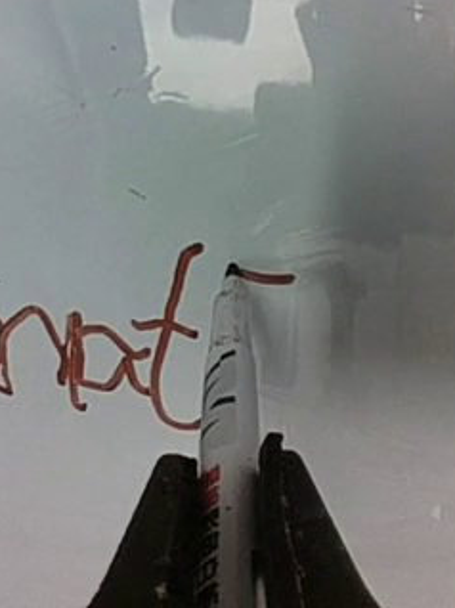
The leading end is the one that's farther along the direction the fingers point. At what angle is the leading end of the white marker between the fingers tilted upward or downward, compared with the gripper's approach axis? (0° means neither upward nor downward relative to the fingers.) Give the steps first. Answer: Ends: upper (234, 264); lower (225, 607)
Axis, lower to upper (right, down, forward): [0.02, -0.40, 0.92]
Fingers: [-0.01, -0.64, 0.77]
Result: Down by 16 degrees.
